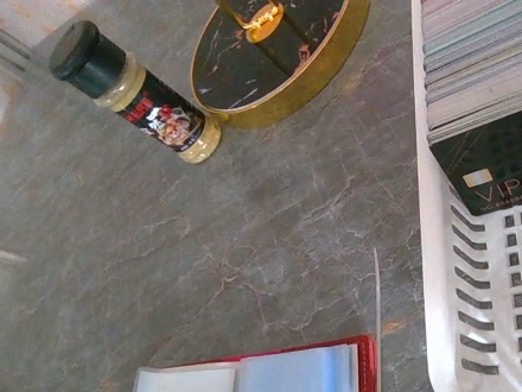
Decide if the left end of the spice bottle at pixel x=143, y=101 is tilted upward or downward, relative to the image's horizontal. up
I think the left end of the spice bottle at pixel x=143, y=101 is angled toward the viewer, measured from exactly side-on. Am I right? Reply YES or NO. YES
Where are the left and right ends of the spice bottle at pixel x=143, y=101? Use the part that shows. x=58, y=42 and x=213, y=150
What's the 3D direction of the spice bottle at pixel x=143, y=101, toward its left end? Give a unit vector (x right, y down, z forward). (-0.69, -0.46, -0.56)
